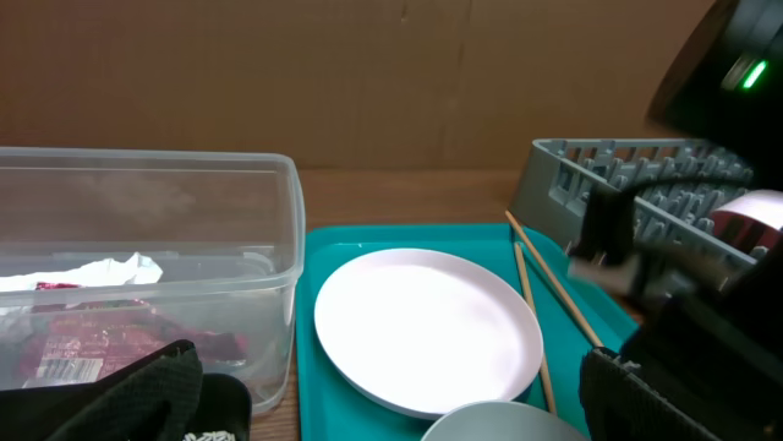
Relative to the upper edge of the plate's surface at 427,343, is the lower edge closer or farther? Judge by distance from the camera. Closer
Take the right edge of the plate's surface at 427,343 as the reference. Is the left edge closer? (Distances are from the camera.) Yep
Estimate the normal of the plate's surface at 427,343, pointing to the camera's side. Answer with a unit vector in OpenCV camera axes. [0.13, -0.85, -0.51]
